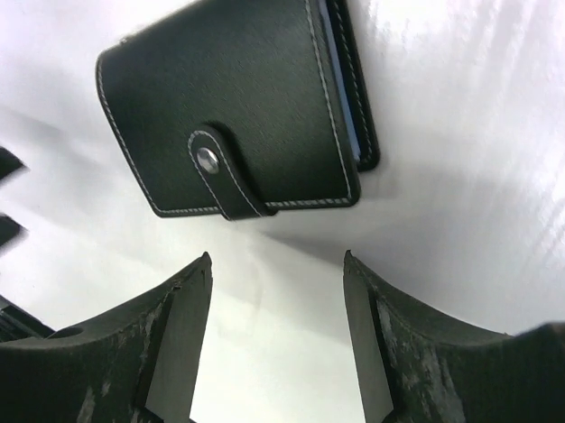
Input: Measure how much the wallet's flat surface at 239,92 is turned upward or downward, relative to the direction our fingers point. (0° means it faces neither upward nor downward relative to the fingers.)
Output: 23 degrees upward
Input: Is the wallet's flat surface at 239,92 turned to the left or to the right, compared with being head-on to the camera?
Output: To the left
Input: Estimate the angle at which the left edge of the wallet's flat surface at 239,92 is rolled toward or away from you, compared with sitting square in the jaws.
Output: 28 degrees away from me
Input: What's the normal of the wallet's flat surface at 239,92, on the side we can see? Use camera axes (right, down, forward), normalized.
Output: x=-0.49, y=0.39, z=-0.78
